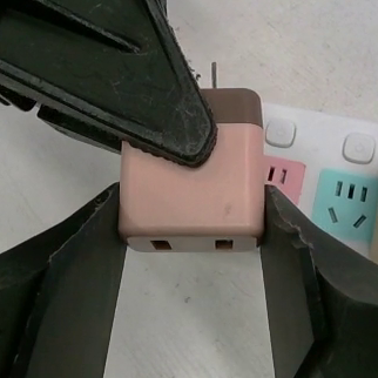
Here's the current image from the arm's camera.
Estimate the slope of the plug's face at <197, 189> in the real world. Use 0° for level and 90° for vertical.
7°
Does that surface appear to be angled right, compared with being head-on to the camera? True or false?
False
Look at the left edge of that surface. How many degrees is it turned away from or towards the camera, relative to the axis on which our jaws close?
Away from the camera by 8°
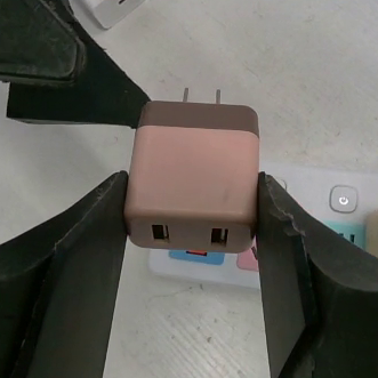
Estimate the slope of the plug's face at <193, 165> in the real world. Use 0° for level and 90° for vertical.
23°
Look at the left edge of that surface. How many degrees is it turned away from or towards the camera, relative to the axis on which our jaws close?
Towards the camera by 1°
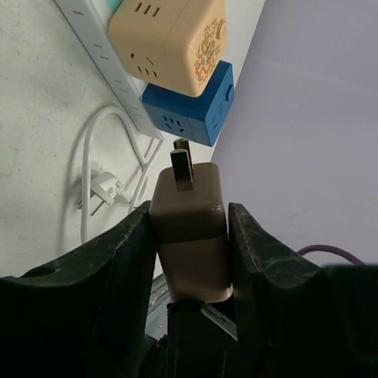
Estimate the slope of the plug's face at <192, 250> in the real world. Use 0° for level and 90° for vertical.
71°
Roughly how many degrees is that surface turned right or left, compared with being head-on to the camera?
Left by 5°
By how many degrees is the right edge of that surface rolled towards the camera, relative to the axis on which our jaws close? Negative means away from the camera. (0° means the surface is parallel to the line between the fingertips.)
1
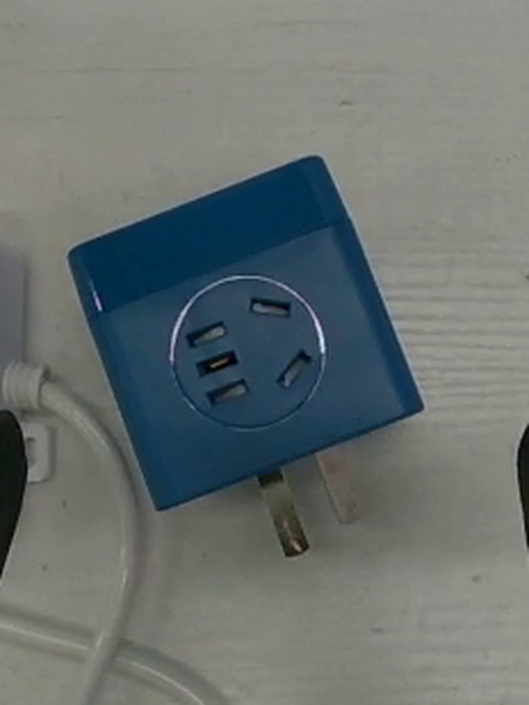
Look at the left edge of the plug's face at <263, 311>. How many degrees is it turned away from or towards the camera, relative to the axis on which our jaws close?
Away from the camera by 2°
